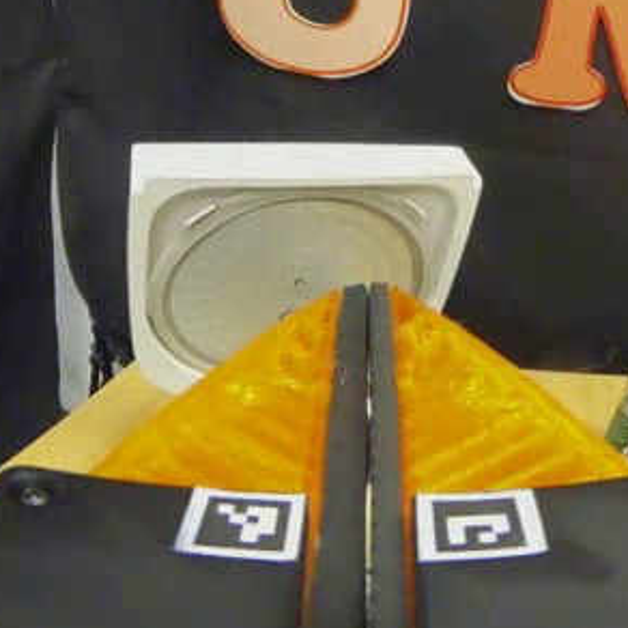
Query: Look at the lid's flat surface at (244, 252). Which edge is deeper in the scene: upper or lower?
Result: the lower edge
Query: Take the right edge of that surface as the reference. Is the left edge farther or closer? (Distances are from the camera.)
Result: closer
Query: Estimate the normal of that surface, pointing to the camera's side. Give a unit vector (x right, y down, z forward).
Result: [0.34, 0.68, -0.65]
